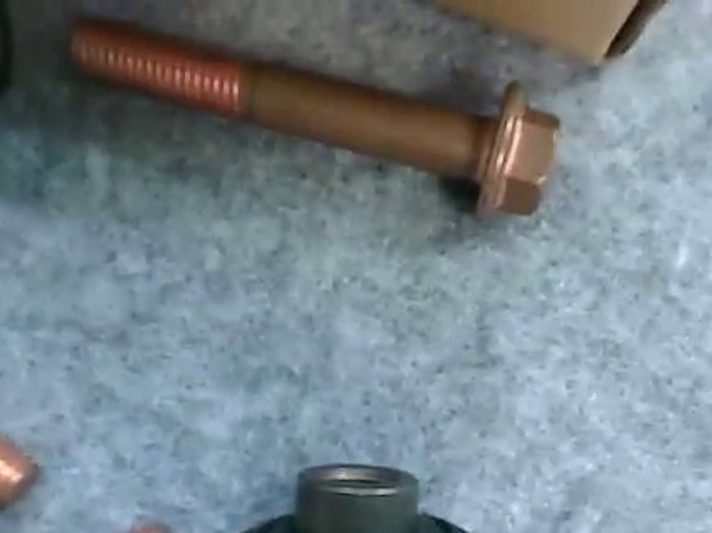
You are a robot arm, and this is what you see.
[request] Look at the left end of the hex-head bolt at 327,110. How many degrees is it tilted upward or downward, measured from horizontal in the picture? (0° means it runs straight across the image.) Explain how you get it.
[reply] Ends: left 71,43; right 551,169
Result: upward by 15°
